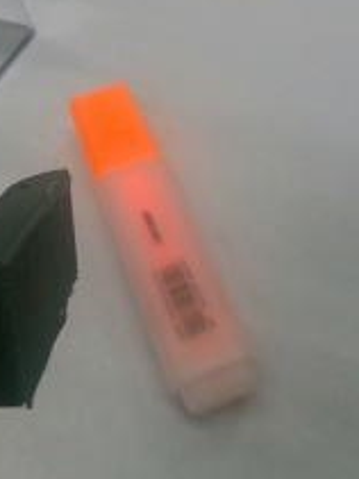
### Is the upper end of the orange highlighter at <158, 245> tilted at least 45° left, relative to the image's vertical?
No

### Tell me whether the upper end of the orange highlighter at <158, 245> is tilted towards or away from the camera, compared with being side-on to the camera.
Away

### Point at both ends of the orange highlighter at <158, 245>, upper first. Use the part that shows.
<94, 89> and <224, 405>

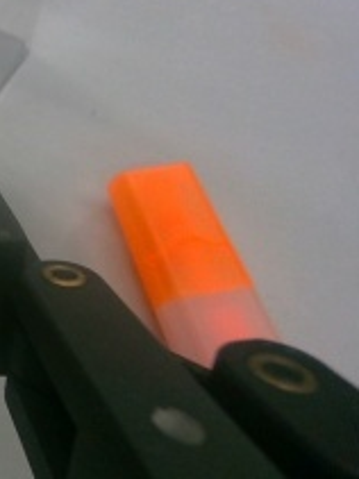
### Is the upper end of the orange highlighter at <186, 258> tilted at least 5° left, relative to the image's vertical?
Yes

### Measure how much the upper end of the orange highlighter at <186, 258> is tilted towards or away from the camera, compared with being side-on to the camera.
Away by 16°

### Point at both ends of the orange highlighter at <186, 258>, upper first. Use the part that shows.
<145, 164> and <232, 362>

